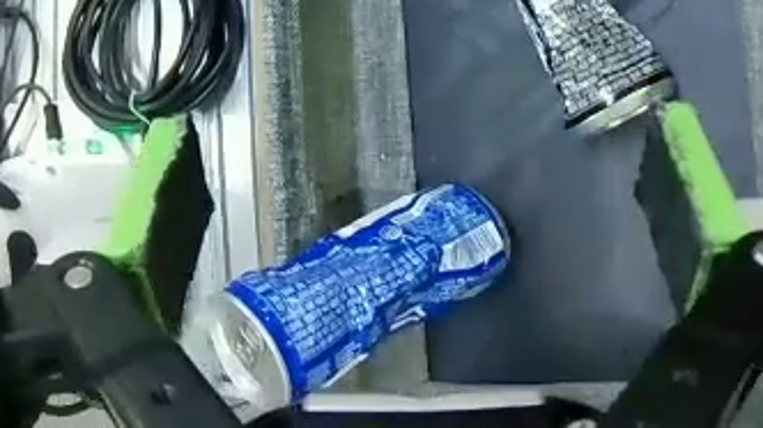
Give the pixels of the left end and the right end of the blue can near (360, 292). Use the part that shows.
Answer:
(223, 369) and (493, 207)
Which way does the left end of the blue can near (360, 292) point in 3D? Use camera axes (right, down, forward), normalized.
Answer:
(-0.73, 0.42, -0.54)
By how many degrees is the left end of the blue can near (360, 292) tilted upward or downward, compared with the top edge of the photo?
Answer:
Downward by 31 degrees
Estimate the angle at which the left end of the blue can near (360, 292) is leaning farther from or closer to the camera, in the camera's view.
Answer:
Closer to the camera by 30 degrees
